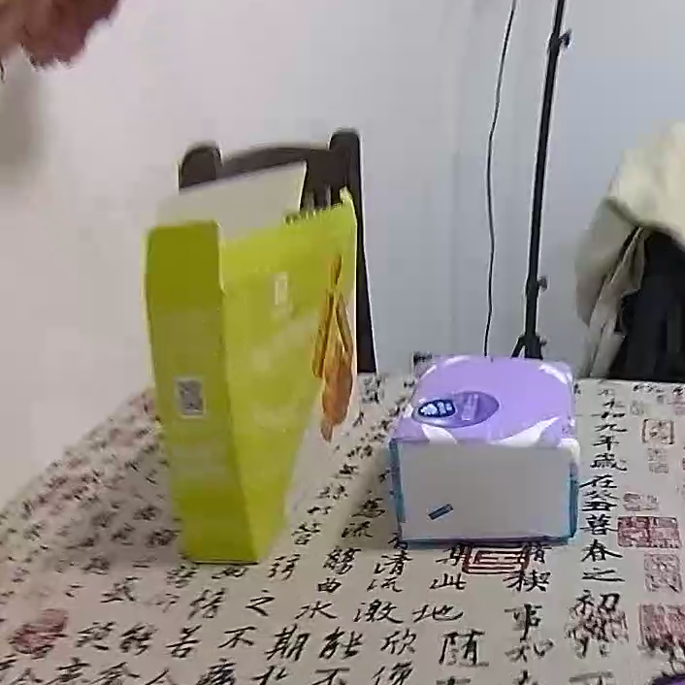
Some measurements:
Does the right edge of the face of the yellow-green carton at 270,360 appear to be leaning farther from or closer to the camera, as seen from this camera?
Farther

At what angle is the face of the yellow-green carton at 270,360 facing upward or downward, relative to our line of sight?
Down by 3 degrees

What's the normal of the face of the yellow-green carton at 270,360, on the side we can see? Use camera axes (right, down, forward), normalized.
[0.93, 0.03, -0.36]

